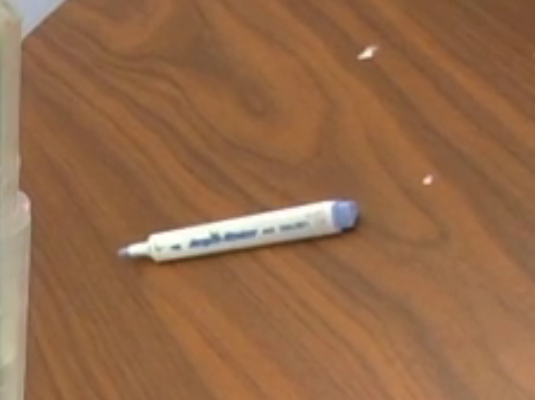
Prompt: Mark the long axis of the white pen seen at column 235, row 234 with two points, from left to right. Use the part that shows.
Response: column 119, row 255 and column 358, row 213

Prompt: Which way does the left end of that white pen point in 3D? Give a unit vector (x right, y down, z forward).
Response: [-0.90, 0.13, 0.41]

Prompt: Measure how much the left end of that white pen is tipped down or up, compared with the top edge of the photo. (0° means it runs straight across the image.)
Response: 10° down.

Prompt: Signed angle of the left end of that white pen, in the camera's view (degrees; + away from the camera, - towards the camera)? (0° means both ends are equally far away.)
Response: 26

